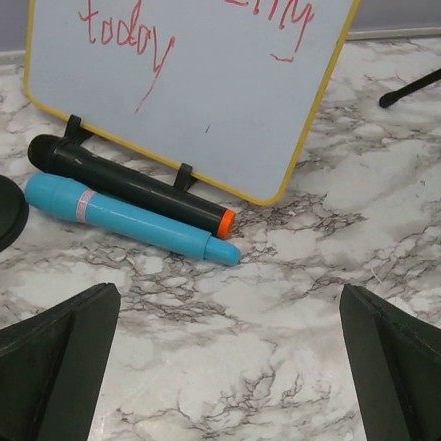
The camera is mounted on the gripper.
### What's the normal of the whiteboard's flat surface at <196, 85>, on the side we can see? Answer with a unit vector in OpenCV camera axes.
x=-0.36, y=0.28, z=-0.89

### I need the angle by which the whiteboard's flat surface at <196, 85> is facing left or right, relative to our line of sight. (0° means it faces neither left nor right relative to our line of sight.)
25° left.

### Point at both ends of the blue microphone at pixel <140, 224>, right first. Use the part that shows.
<240, 258> and <26, 185>

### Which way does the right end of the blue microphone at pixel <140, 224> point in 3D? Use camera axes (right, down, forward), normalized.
x=0.94, y=0.32, z=-0.07

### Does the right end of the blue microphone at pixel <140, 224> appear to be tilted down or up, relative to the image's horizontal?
Down.

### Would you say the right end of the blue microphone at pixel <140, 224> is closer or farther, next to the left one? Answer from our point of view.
Closer.

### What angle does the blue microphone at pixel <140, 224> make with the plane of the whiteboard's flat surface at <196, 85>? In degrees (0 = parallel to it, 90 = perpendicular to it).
11°.

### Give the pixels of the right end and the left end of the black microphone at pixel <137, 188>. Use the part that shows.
<231, 227> and <29, 144>

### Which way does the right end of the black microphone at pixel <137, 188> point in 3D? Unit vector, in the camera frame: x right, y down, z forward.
x=0.92, y=0.37, z=-0.12

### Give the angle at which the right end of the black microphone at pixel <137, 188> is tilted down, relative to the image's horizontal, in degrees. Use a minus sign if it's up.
22

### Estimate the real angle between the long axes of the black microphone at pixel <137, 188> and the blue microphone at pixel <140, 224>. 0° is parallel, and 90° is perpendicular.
4°.

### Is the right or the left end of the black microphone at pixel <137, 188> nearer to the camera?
Right.

